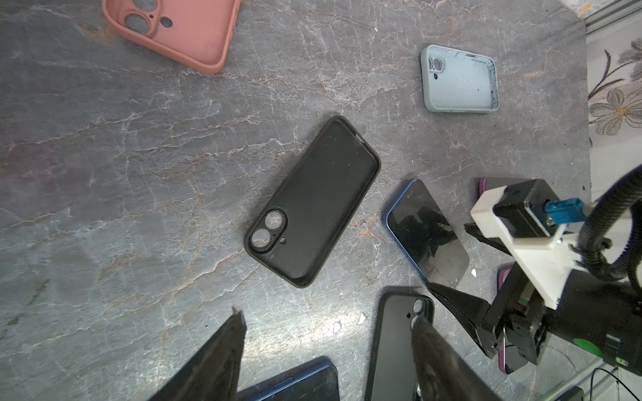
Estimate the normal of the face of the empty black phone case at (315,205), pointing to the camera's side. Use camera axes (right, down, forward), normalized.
[0.41, 0.01, -0.91]
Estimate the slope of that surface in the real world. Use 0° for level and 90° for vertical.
2 degrees
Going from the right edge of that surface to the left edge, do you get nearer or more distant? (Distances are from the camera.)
Nearer
